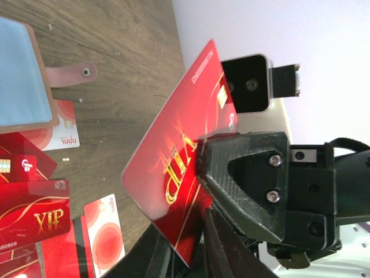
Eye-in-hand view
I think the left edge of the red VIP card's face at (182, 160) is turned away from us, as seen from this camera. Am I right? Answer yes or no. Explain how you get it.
Normal (right, down, forward): [0.85, -0.05, -0.53]
Result: No
